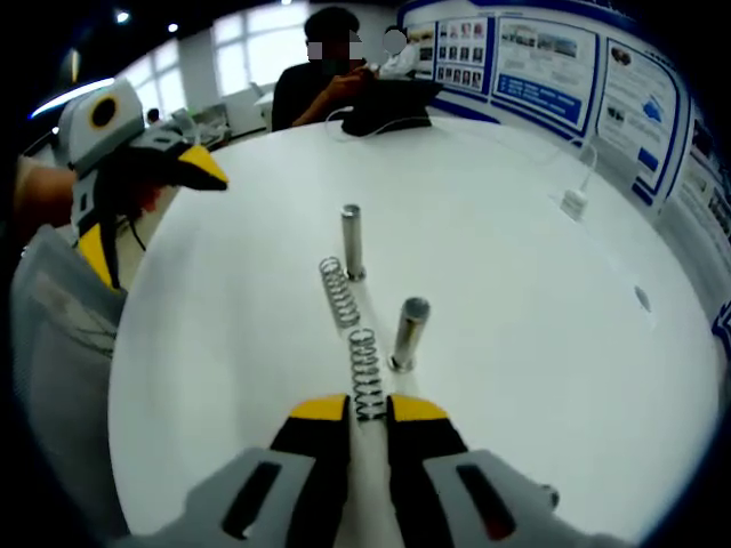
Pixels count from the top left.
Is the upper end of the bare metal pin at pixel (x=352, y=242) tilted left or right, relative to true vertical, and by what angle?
0 degrees
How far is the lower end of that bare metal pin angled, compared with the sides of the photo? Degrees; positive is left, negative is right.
-4
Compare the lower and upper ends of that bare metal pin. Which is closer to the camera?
the upper end
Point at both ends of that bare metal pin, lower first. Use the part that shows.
(x=355, y=280) and (x=350, y=204)
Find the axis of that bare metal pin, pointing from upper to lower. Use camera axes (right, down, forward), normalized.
[0.02, 0.65, 0.76]
